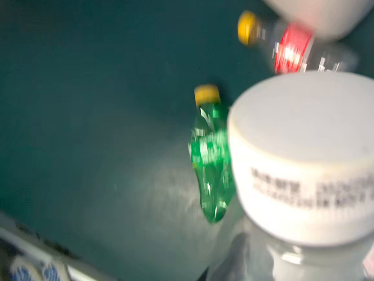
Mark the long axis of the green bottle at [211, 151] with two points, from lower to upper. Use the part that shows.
[215, 222] and [207, 84]

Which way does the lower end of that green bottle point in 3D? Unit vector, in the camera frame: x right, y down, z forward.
x=0.05, y=0.97, z=-0.22

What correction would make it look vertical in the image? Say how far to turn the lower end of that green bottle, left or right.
turn it 3° left

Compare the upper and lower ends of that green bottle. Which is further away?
upper

